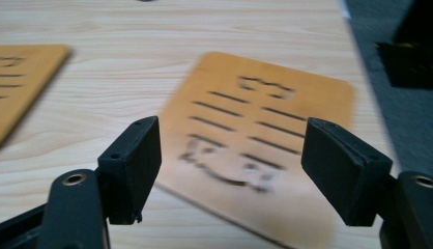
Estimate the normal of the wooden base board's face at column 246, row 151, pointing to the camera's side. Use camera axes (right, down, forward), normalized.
x=-0.07, y=-0.58, z=-0.81

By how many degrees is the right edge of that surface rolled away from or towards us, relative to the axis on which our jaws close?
Towards us by 5 degrees

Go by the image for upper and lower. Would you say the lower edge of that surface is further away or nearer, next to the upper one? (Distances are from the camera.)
Nearer

